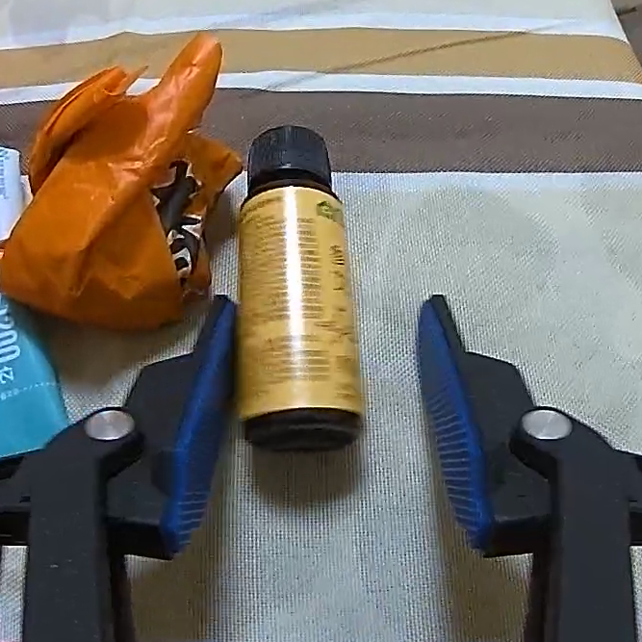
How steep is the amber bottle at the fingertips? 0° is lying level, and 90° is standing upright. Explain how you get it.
Ends: upper (284, 125); lower (304, 452)
Axis, lower to upper (right, down, forward): (-0.08, -0.89, 0.45)
Up: (-0.02, -0.41, -0.91)
Result: 3 degrees.

